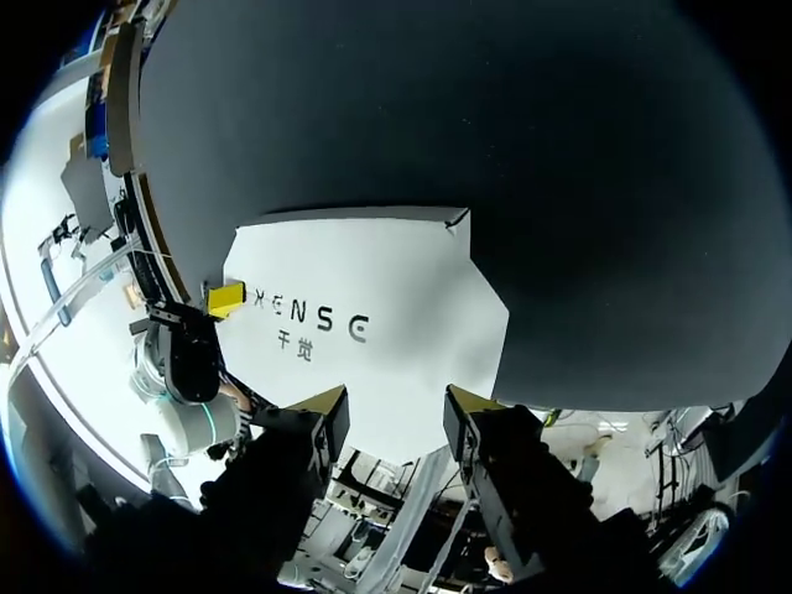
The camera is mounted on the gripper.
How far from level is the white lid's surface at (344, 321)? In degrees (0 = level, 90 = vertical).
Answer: 34°
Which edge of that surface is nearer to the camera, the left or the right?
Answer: the right edge
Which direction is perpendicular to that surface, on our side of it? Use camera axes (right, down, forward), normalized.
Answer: (-0.43, -0.03, -0.90)
